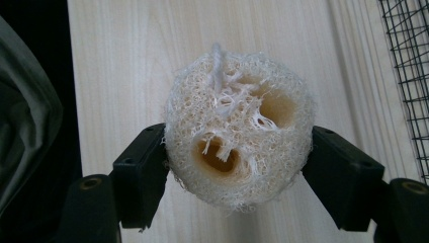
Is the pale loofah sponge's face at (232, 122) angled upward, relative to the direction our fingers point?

Yes

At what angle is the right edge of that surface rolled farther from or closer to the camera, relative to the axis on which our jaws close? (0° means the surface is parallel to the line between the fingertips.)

Farther from the camera by 3 deg

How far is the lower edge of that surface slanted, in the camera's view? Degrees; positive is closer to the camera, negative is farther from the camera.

-6

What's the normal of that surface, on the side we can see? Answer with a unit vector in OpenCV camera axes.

[0.06, 0.11, -0.99]

